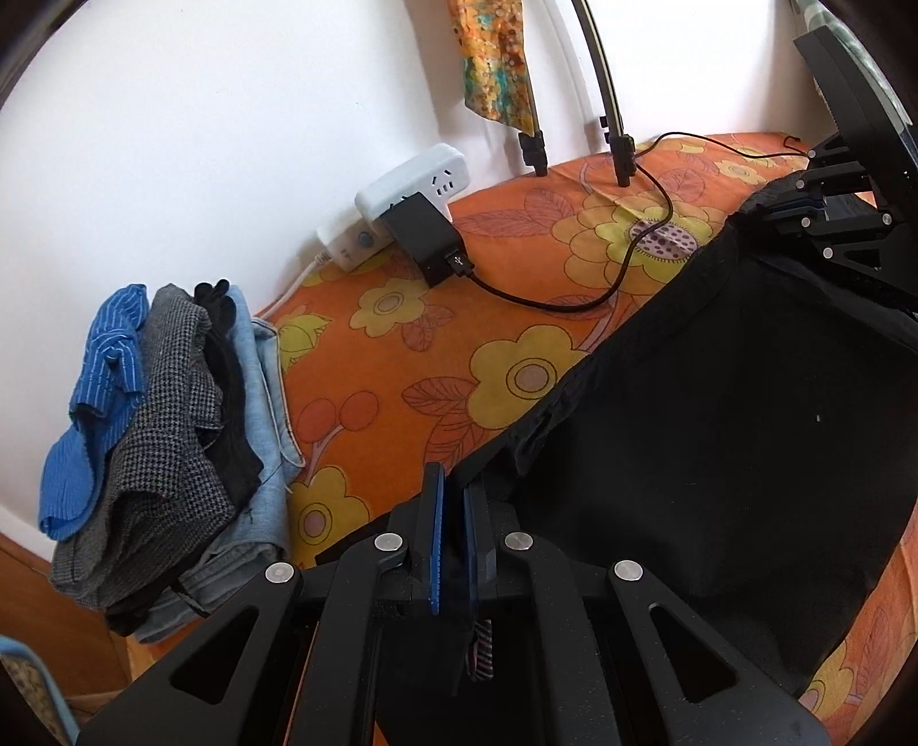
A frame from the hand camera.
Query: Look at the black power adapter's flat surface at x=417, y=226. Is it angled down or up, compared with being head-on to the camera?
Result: up
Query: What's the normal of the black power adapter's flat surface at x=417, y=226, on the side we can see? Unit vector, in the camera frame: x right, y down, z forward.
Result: x=-0.21, y=-0.31, z=-0.93
